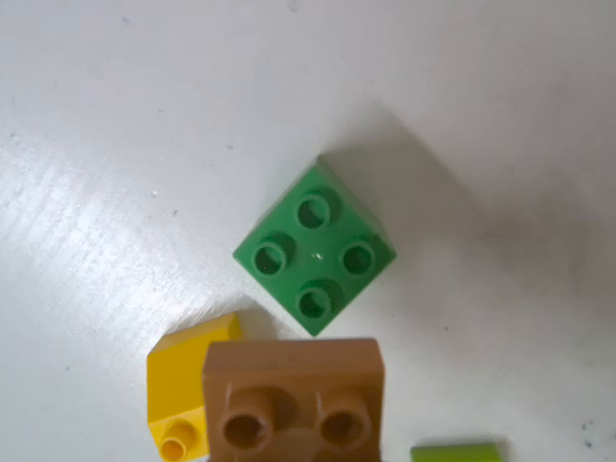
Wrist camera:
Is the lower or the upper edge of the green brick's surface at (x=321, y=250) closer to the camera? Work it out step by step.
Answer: Normal (right, down, forward): (-0.02, 0.19, -0.98)
Result: Upper
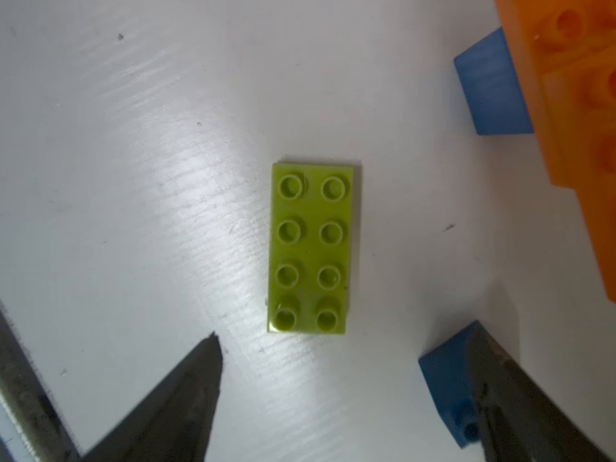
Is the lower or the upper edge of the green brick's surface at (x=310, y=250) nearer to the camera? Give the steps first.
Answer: Normal (right, down, forward): (-0.07, 0.21, -0.97)
Result: Upper
